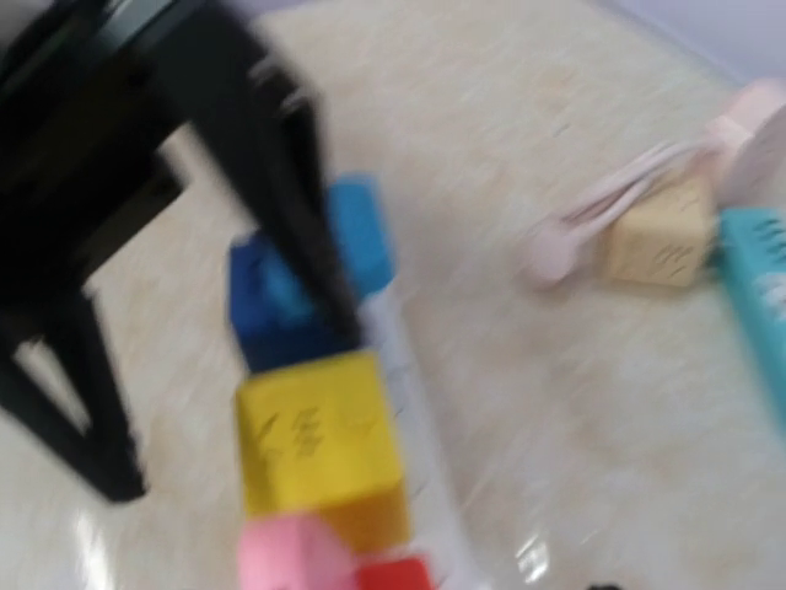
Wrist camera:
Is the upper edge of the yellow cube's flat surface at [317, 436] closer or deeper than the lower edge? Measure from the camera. Deeper
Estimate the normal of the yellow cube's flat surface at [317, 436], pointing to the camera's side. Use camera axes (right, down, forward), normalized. x=-0.06, y=-0.66, z=-0.75
